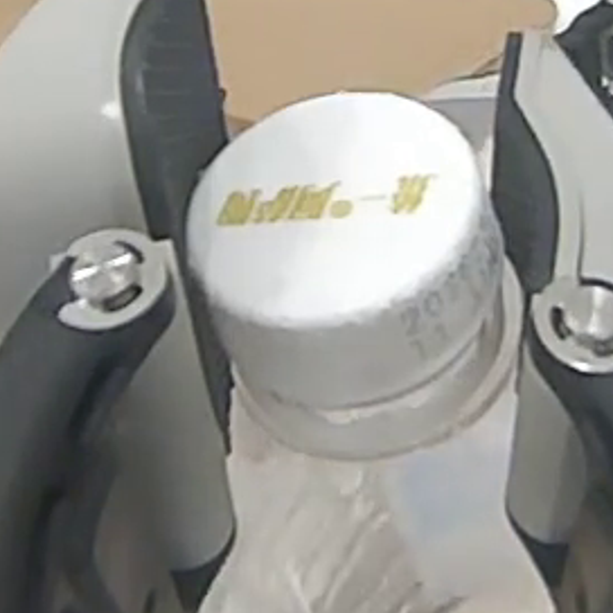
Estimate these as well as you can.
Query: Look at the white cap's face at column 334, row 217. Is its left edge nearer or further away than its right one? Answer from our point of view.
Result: Further away.
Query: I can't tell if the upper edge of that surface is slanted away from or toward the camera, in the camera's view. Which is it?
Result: Away.
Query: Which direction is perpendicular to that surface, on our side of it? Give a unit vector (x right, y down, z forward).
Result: x=-0.23, y=-0.49, z=-0.84
